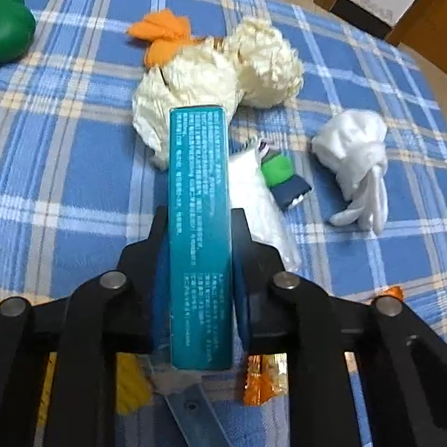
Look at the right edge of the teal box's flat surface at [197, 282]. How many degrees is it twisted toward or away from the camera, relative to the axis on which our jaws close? 1° away
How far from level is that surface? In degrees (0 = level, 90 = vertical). 18°
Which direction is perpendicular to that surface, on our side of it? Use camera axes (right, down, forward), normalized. [0.08, -0.21, -0.97]
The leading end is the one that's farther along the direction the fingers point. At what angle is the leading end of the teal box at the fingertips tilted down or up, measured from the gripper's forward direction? 48° up
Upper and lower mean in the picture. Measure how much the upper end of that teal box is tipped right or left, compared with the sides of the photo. 0°
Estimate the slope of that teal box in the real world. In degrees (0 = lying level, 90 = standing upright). 8°
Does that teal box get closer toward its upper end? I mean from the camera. no
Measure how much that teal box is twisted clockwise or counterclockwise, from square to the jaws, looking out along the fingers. 0°
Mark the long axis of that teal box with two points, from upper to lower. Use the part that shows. [198, 105] and [199, 370]
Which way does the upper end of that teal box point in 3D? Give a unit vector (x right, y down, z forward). [-0.02, -0.98, 0.20]
